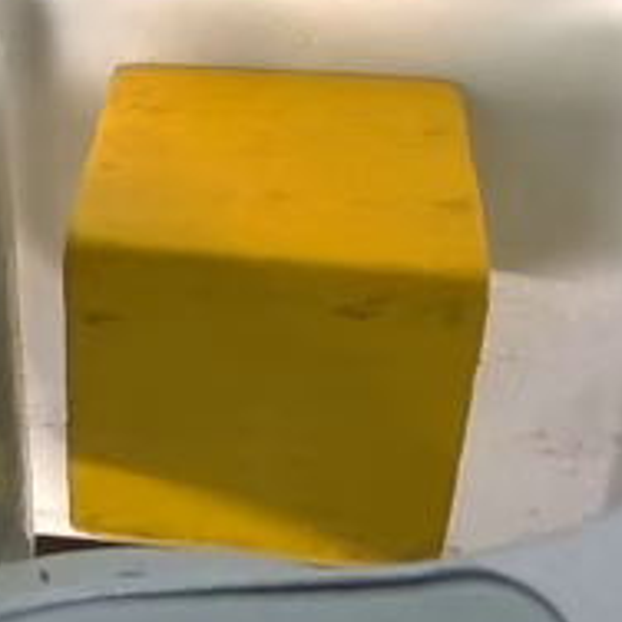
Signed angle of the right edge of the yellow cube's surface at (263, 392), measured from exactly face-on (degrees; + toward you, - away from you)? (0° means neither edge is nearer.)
5
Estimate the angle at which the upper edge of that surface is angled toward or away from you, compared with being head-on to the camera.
toward by 37°
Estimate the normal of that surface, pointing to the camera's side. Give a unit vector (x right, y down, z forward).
x=-0.03, y=0.55, z=-0.84
